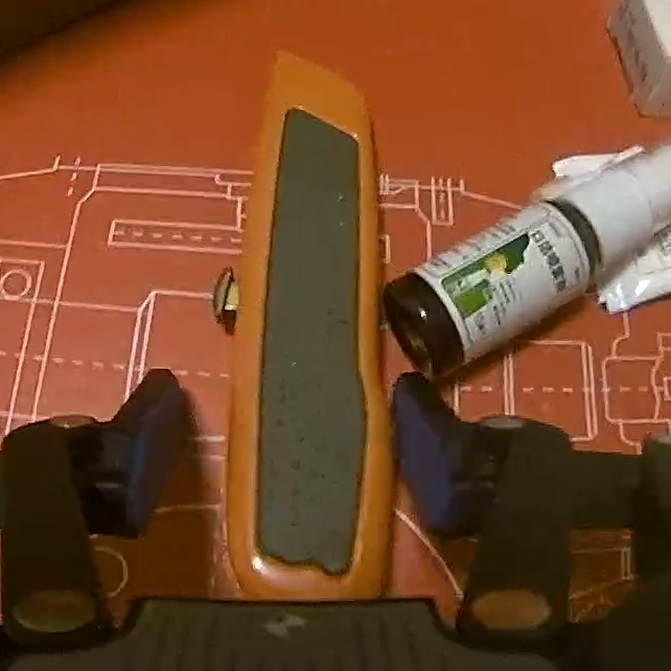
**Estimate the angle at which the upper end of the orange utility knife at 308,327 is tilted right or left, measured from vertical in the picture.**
2° right.

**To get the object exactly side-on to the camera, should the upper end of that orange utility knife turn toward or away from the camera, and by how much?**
Turn it 27° toward the camera.

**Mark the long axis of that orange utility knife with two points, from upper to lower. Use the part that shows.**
316,53 and 298,599

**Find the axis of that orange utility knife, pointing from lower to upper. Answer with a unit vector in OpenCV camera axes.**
[0.01, -0.92, 0.39]

